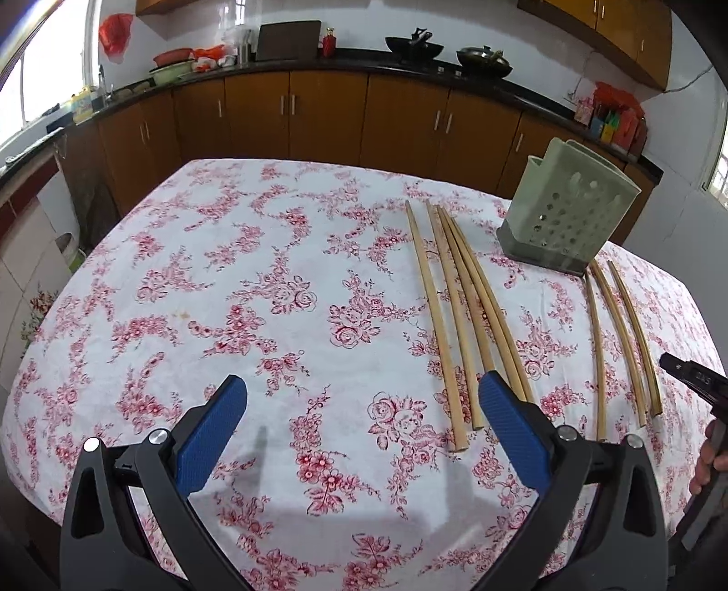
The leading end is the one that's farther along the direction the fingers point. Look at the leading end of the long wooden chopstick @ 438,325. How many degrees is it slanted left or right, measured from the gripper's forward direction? left by 1 deg
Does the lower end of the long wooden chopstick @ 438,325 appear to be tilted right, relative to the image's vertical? yes
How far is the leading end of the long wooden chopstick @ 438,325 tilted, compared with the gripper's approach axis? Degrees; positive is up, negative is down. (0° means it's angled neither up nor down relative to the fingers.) 33
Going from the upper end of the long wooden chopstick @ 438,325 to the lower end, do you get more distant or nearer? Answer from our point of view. nearer
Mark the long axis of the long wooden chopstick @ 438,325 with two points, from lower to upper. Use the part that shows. 461,450 and 406,201
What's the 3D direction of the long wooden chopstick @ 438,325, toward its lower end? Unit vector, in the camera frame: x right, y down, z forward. x=0.03, y=0.75, z=-0.66
